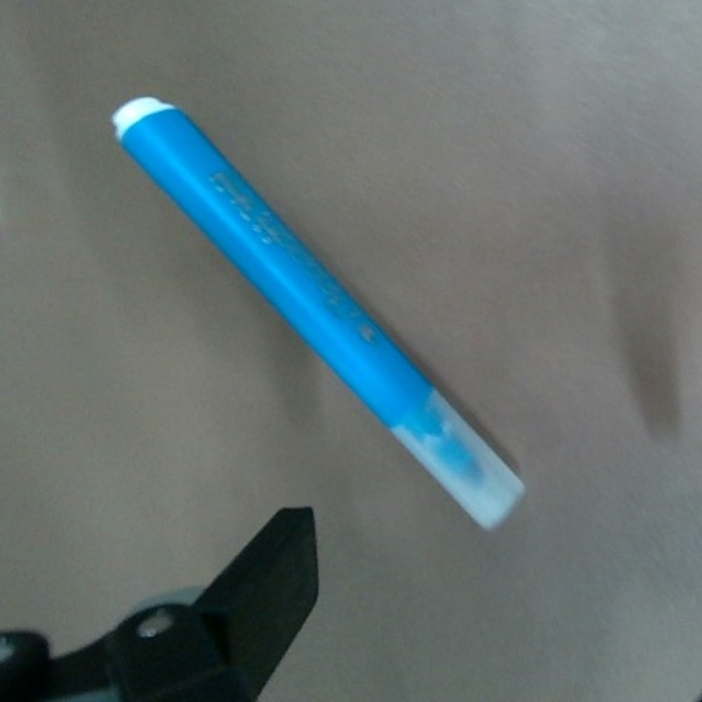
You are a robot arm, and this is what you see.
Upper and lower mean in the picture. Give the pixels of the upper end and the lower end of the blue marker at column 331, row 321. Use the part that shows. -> column 127, row 102 and column 512, row 511
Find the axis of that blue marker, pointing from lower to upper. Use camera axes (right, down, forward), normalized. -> [-0.67, -0.74, -0.02]
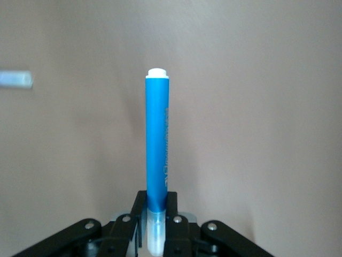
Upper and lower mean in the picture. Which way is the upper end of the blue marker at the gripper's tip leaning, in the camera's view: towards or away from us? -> towards us
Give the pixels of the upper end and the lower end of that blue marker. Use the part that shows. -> column 157, row 68 and column 155, row 256
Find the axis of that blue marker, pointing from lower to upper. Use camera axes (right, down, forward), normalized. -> [0.03, -0.98, -0.20]
